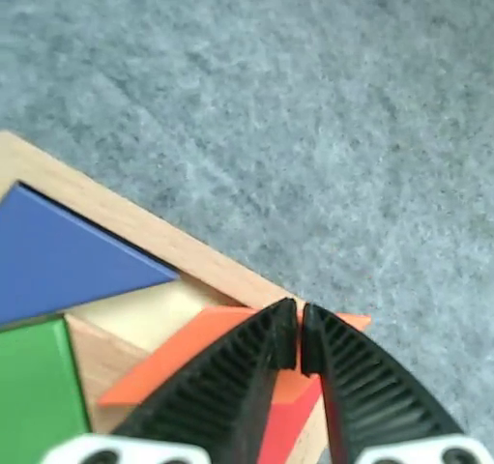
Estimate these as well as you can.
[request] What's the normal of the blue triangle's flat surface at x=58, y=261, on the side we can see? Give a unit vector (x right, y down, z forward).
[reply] x=0.13, y=-0.06, z=-0.99
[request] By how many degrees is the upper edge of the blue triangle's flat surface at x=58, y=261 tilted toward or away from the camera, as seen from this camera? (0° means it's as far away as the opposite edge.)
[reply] 0°
